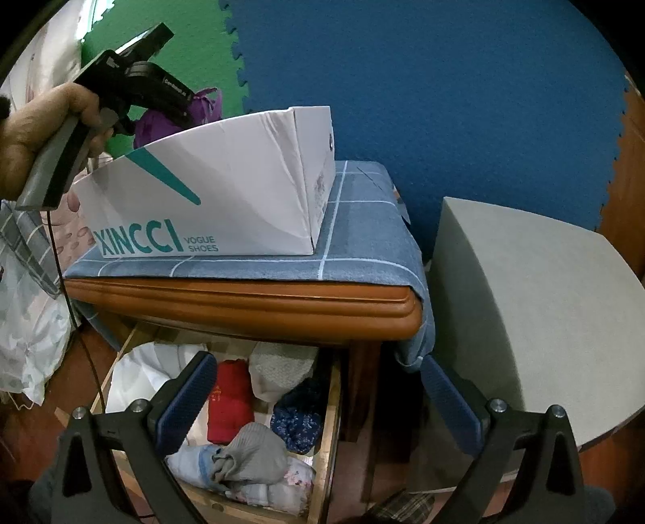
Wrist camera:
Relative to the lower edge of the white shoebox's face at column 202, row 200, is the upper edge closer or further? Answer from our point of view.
Closer.
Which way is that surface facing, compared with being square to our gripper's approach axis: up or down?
Down.
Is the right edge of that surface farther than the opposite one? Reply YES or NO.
NO
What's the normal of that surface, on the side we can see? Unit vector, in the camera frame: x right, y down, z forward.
(-0.13, 0.61, -0.78)
